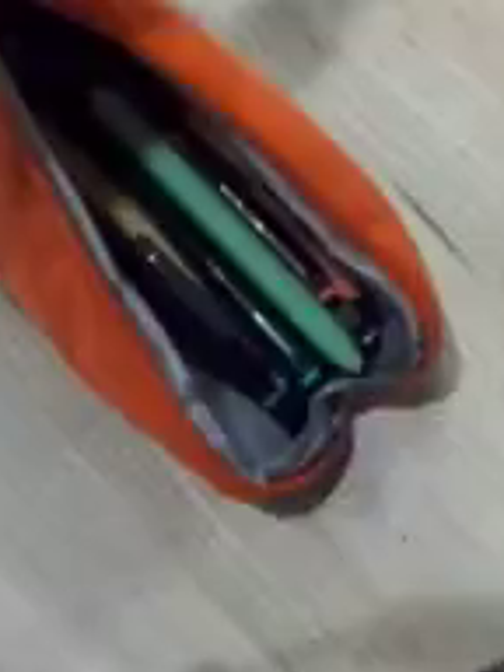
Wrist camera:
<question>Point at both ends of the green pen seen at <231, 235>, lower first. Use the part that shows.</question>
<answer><358, 372> and <96, 91></answer>
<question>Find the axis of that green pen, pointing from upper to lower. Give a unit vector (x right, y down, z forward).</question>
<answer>[0.68, 0.72, -0.16]</answer>
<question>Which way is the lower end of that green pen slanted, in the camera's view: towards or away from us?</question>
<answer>towards</answer>
